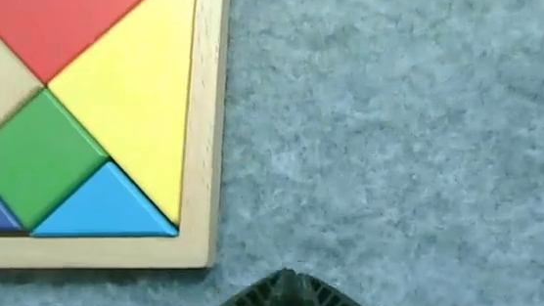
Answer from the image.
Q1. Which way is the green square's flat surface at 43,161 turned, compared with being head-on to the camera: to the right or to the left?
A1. To the left.

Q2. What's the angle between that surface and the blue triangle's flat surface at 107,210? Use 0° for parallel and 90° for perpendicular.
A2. 1°.

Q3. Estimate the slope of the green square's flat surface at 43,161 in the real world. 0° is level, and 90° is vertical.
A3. 1°.

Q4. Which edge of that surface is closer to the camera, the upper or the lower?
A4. The lower edge.

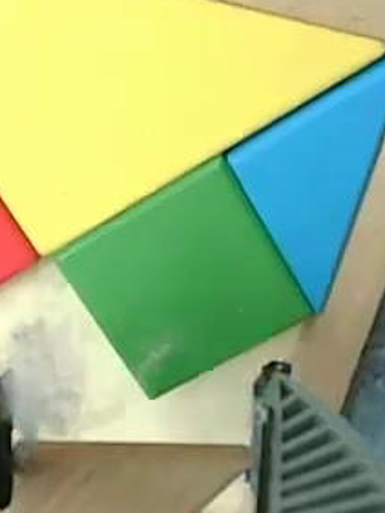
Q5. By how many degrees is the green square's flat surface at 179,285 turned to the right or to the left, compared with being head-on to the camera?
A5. To the right by 5°.

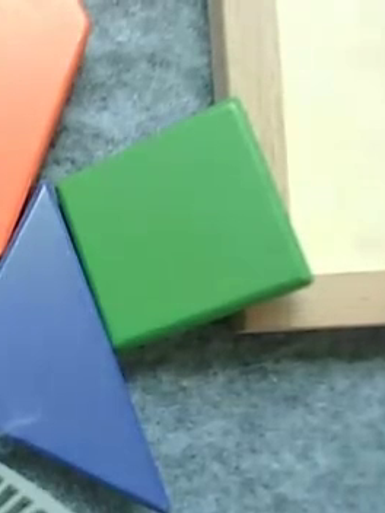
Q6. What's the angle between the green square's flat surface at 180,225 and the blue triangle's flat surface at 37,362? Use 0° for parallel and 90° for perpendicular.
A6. 26°.

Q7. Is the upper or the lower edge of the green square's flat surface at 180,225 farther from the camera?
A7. The upper edge.

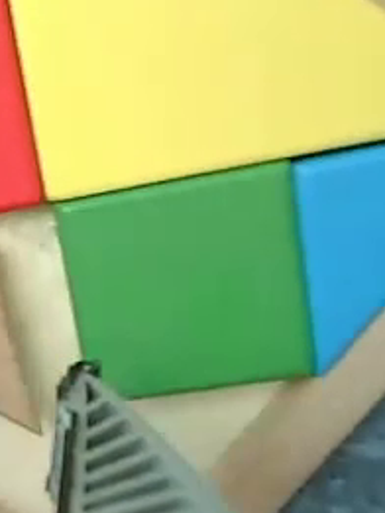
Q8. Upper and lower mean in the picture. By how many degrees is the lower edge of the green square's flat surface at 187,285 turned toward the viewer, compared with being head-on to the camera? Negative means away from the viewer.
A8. -17

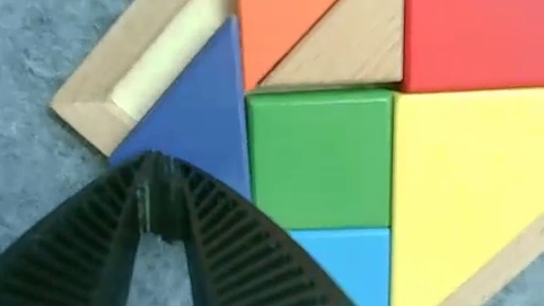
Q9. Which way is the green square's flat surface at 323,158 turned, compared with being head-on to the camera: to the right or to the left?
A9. To the right.

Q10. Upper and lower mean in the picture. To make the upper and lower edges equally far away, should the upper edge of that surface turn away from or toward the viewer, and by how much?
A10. Turn it away from the viewer by 23°.

